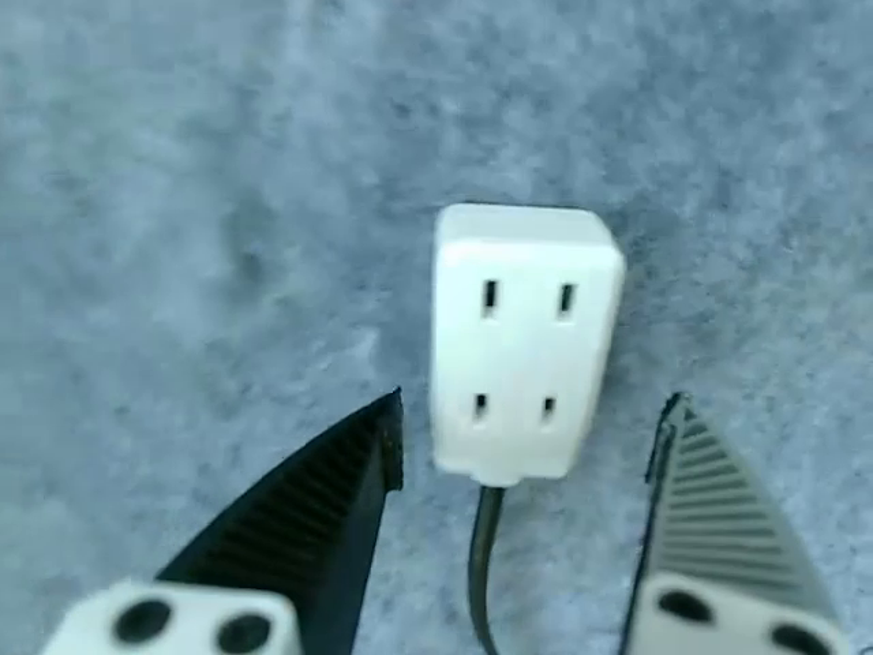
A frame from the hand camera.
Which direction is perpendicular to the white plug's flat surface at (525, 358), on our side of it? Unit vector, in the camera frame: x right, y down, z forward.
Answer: (-0.01, 0.52, -0.85)
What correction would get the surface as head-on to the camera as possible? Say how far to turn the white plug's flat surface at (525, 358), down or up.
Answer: Turn it up by 35 degrees
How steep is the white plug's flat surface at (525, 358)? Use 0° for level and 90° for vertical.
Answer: 7 degrees
